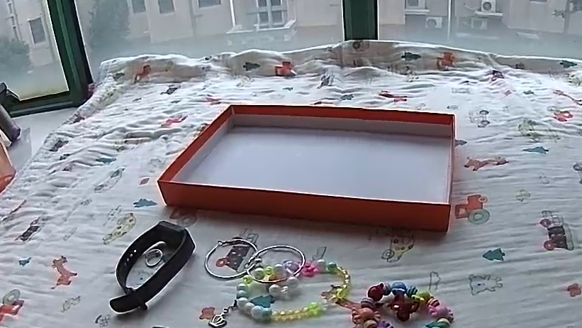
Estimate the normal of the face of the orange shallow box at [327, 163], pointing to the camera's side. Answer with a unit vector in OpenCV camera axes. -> x=-0.14, y=-0.85, z=-0.52
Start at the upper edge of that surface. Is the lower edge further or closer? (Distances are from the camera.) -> closer
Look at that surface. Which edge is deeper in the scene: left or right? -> left
